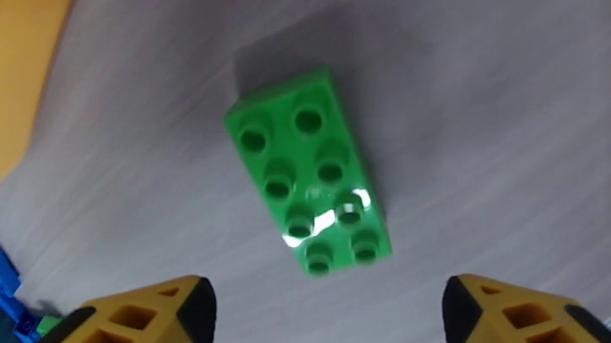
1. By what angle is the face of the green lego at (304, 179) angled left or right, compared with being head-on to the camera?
Left by 4 degrees
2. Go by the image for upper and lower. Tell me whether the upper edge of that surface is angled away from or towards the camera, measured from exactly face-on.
Towards
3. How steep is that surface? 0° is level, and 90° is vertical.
3 degrees
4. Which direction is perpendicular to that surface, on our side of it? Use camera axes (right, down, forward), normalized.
[-0.07, 0.46, -0.89]
